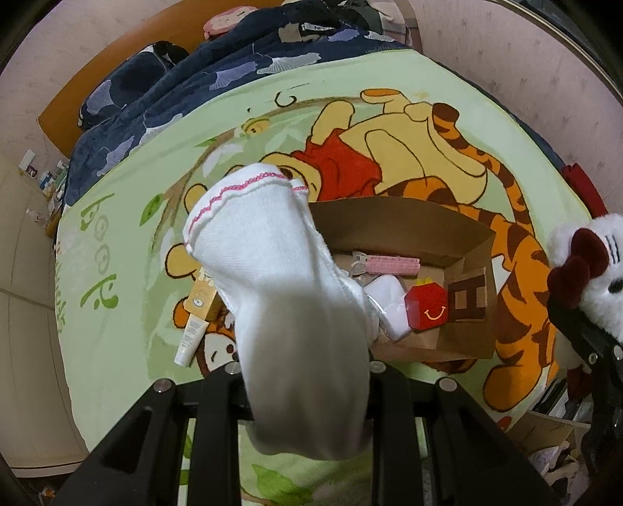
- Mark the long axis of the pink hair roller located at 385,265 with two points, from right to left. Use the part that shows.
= 420,268 and 350,263
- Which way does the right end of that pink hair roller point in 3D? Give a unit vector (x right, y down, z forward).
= (0.95, 0.06, -0.29)
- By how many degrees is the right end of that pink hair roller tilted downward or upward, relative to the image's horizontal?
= down by 4°
